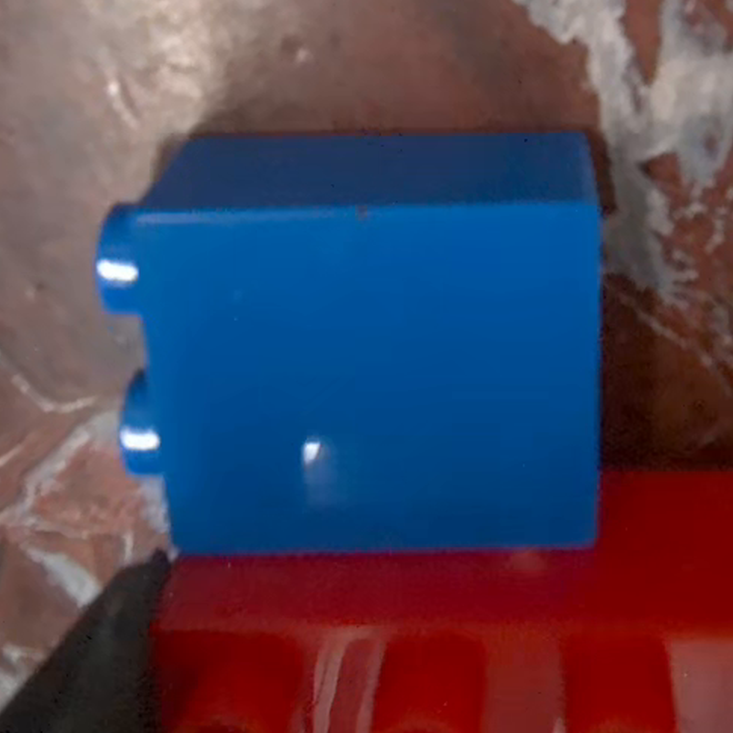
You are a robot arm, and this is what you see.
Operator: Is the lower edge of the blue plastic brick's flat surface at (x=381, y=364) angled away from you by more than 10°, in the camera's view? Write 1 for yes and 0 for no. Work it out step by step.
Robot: Normal (right, down, forward): (-0.12, 0.53, -0.84)
Result: 1
